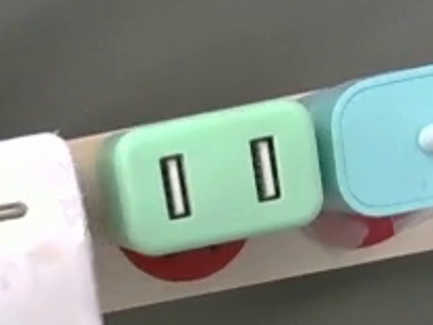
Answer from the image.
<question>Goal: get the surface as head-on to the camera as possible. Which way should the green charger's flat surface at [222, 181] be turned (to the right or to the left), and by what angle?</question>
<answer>Turn it left by 14°</answer>
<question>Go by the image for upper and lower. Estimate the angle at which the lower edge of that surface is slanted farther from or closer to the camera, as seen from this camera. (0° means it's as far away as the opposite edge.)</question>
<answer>Closer by 4°</answer>
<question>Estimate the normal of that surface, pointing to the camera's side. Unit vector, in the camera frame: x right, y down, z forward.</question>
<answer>(0.23, -0.10, -0.97)</answer>
